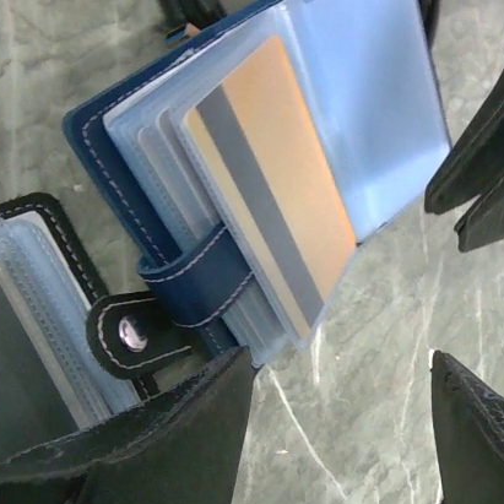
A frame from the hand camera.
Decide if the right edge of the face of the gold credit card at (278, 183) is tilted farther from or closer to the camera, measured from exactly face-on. farther
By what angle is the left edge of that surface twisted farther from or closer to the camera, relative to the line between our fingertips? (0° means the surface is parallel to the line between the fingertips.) closer by 64 deg
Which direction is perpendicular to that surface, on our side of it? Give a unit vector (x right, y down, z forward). [0.79, 0.01, -0.62]
